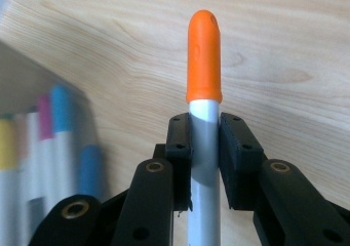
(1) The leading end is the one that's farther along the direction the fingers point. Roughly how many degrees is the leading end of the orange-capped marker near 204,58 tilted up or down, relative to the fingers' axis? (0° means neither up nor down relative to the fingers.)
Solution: 66 deg up
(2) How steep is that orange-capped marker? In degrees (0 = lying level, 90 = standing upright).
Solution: 5 deg
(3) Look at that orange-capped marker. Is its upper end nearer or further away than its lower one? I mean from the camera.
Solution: Further away
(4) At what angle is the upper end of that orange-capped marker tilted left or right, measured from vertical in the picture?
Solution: 0 deg
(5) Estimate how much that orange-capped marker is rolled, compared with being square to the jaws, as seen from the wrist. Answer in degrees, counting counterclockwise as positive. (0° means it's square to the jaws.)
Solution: 0
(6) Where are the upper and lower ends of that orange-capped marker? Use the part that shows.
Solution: 204,10 and 205,102
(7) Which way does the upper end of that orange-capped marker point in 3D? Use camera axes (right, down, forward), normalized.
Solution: [0.01, -0.99, 0.11]
